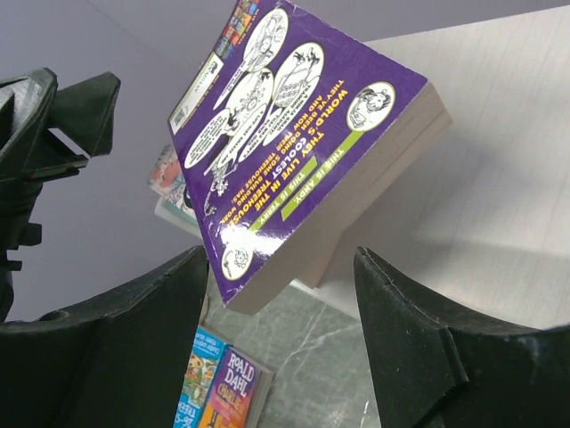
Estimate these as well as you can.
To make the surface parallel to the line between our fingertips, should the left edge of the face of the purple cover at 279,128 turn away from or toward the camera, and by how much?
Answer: turn it 41 degrees toward the camera
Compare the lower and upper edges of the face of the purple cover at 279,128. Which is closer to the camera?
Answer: lower
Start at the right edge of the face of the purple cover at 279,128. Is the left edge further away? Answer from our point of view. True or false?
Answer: true
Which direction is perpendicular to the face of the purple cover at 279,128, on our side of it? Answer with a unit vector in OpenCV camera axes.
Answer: [-0.68, -0.30, -0.67]
